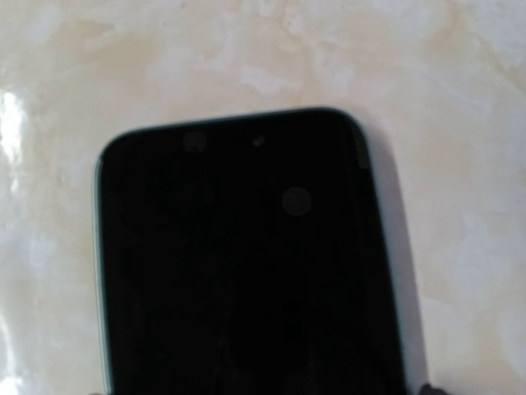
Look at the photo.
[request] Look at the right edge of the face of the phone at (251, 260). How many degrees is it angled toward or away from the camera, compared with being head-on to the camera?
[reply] 2 degrees toward
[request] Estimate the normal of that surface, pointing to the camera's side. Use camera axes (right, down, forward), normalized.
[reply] x=0.00, y=-0.24, z=-0.97
